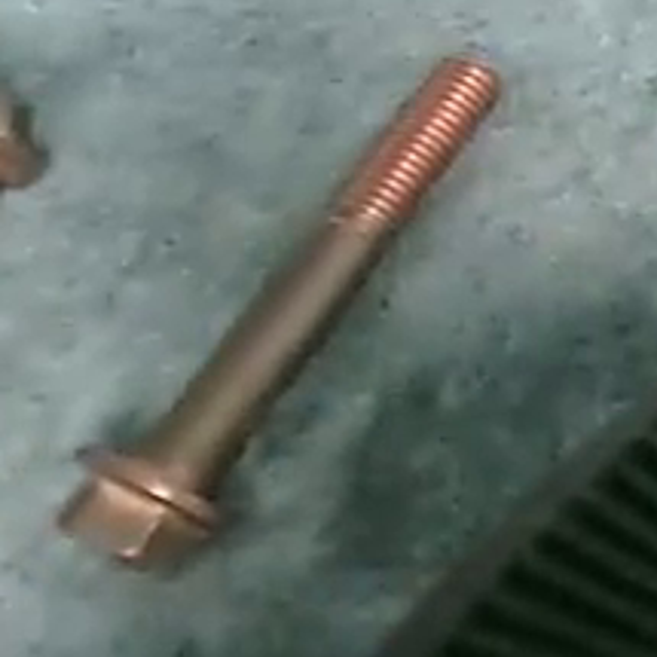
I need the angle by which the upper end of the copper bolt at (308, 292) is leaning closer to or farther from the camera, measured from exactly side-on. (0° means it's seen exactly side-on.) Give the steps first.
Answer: Ends: upper (481, 62); lower (112, 556)
Axis, lower to upper (right, down, forward): [0.53, -0.83, 0.17]
Result: 11° farther
